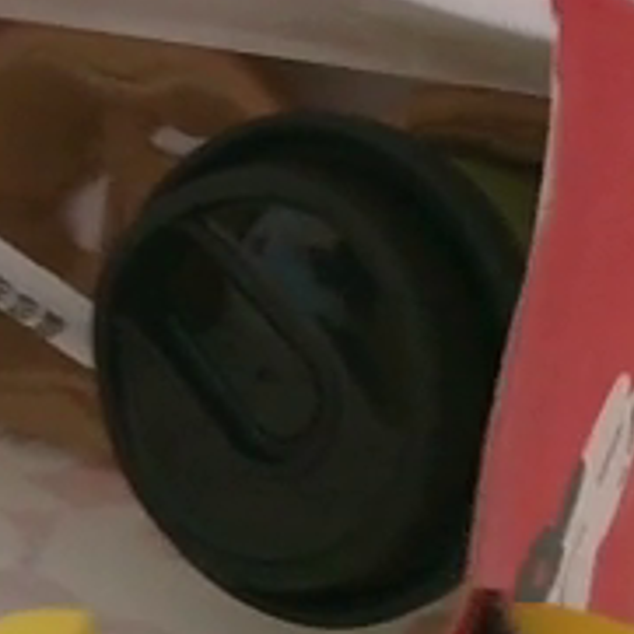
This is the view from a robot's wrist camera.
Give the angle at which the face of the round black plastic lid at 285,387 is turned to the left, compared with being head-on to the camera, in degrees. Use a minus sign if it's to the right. 28
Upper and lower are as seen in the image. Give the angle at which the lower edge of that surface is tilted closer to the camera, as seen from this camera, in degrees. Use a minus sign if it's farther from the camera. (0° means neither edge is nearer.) -13
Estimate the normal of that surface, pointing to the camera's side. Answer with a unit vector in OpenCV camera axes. (-0.44, 0.16, -0.88)
